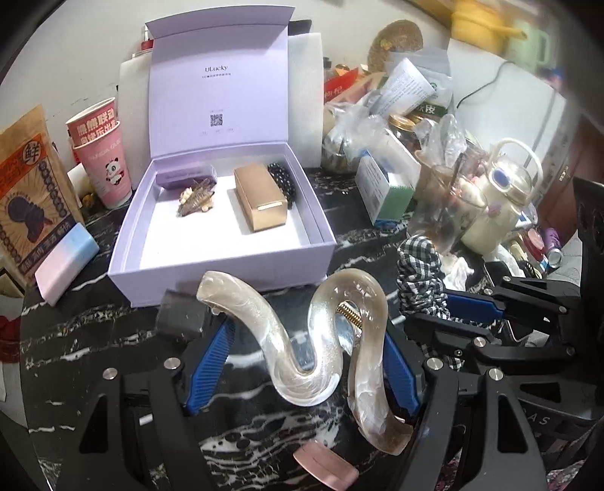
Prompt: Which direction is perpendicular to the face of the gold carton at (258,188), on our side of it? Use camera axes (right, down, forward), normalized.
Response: x=0.07, y=-0.64, z=-0.76

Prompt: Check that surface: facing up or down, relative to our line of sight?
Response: Up.

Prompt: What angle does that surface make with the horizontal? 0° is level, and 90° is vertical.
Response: 2 degrees.

